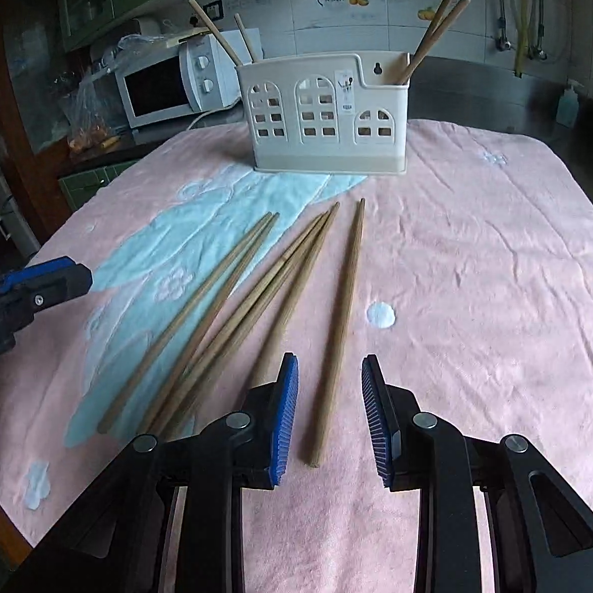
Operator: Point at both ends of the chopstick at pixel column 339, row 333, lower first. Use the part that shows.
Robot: column 312, row 467 and column 362, row 198
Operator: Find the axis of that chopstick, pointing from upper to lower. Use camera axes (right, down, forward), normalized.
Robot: x=-0.24, y=0.75, z=-0.61
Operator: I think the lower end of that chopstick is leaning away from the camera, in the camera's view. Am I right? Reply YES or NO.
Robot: NO
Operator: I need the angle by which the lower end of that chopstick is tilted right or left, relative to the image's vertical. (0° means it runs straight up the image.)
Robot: 10° left
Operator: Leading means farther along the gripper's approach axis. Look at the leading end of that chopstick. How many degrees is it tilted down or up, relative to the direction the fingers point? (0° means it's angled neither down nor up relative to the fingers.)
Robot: 33° up
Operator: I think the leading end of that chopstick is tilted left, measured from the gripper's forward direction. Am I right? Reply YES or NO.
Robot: NO
